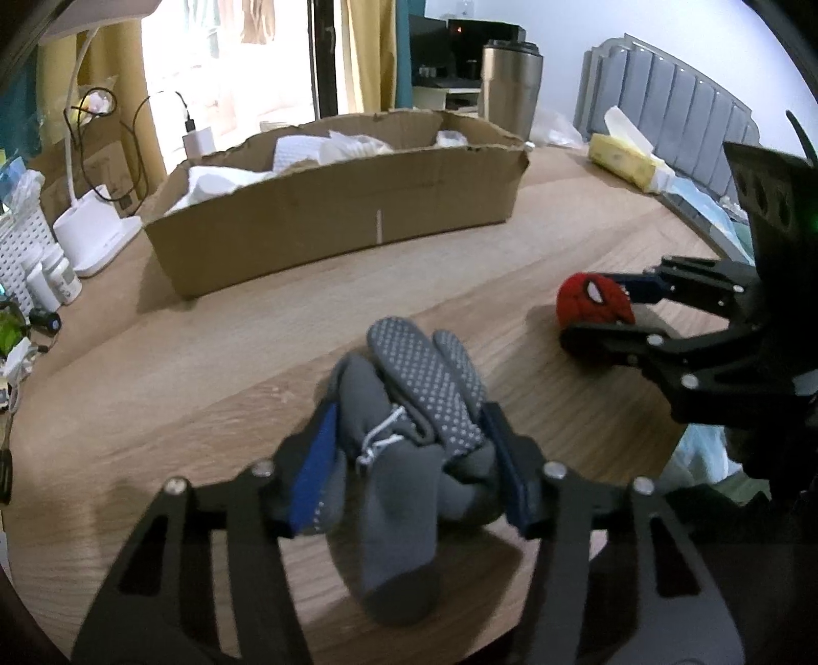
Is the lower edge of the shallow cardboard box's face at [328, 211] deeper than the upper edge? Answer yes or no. Yes.
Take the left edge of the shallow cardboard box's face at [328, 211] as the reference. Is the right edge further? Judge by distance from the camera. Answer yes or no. Yes.
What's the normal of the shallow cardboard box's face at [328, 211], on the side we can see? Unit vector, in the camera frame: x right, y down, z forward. [0.35, 0.80, -0.48]
